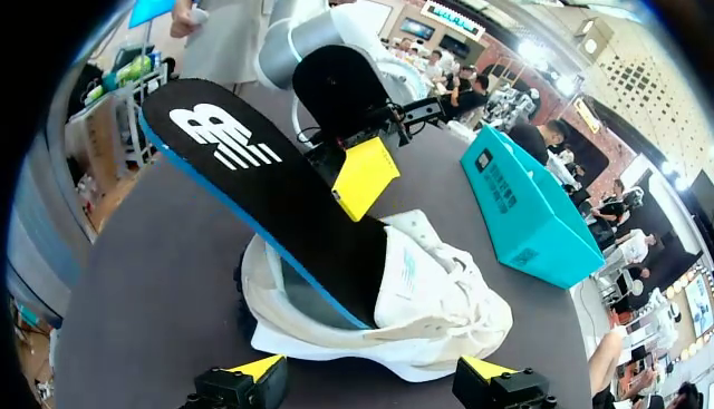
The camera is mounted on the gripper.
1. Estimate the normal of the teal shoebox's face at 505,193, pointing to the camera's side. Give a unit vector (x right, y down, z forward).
[-0.95, -0.29, -0.14]
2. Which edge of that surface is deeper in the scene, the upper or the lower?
upper
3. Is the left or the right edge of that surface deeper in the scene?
left
